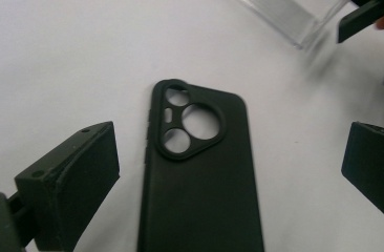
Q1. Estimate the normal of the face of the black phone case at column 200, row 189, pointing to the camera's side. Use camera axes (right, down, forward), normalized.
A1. (0.31, -0.43, -0.85)

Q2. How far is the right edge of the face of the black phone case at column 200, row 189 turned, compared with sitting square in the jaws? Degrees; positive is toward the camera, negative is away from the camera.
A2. -21

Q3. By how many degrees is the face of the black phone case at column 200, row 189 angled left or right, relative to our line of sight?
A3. right by 20°

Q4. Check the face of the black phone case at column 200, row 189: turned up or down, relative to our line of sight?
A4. up

